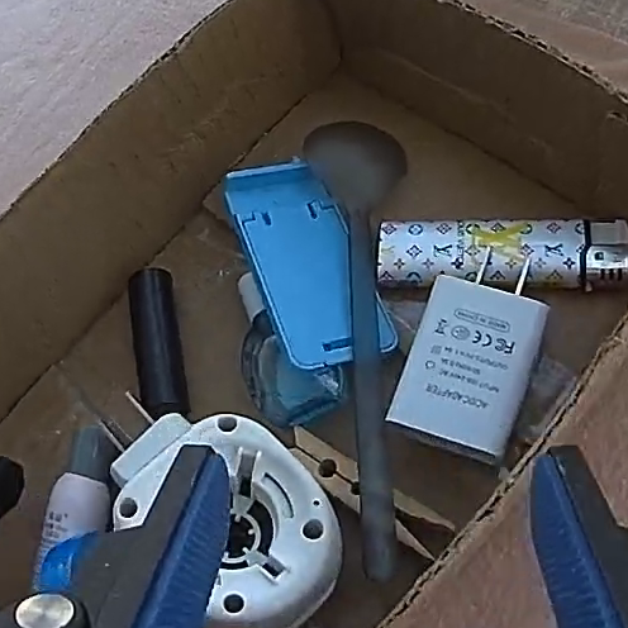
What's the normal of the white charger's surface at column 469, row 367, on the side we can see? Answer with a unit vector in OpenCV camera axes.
(-0.24, -0.33, -0.91)

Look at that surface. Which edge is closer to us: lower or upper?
lower

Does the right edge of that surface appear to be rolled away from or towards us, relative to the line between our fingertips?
towards

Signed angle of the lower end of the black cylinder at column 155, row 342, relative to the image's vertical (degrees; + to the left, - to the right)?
-6

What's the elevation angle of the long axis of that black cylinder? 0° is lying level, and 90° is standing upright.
3°

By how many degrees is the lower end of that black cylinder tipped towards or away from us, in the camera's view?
24° towards

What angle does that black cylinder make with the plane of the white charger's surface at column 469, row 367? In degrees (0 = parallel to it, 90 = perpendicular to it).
2°

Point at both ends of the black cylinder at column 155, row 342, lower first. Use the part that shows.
column 164, row 417 and column 147, row 266

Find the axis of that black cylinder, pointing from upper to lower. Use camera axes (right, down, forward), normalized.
(0.18, 0.90, -0.40)

